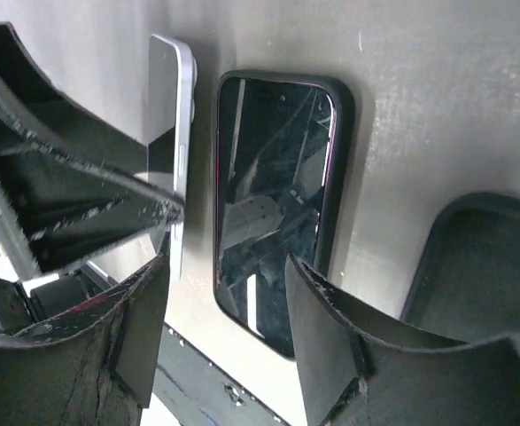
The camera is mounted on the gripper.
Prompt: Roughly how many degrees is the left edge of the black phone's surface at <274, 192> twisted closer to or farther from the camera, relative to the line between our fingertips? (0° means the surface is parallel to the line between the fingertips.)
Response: 46 degrees farther from the camera.

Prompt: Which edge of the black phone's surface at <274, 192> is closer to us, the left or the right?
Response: The right edge.

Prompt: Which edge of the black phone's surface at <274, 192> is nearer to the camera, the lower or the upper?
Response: The upper edge.

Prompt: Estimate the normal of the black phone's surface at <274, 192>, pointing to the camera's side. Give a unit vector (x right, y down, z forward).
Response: [-0.66, 0.27, -0.70]

